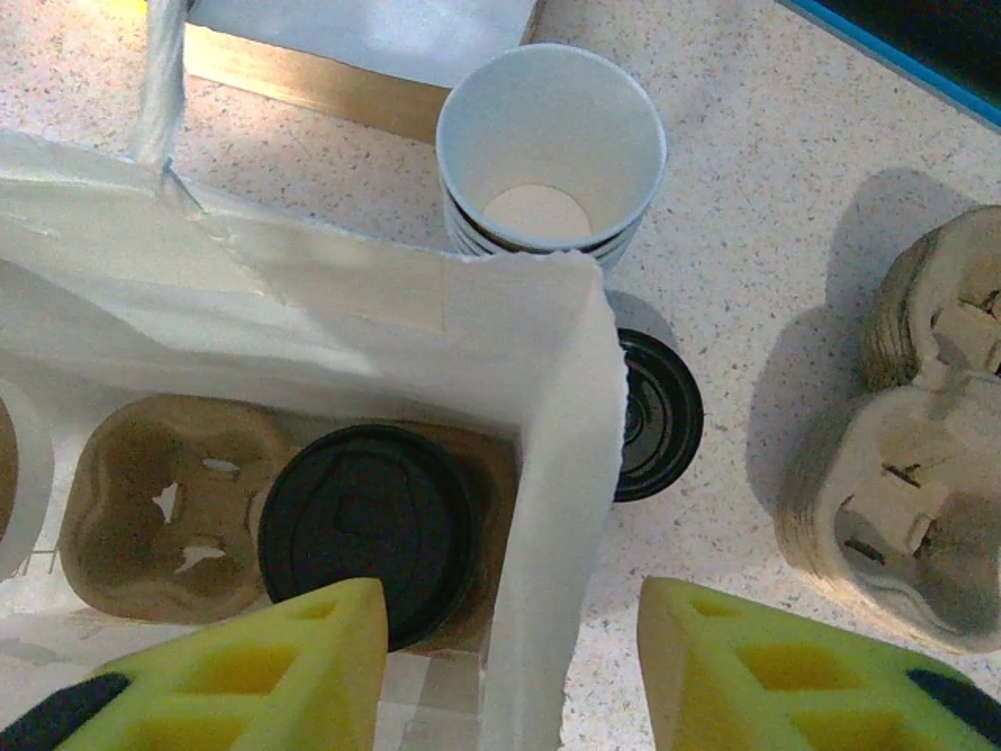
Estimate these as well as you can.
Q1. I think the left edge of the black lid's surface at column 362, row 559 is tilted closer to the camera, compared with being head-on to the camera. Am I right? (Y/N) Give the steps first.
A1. Normal (right, down, forward): x=-0.10, y=-0.20, z=-0.98
Result: N

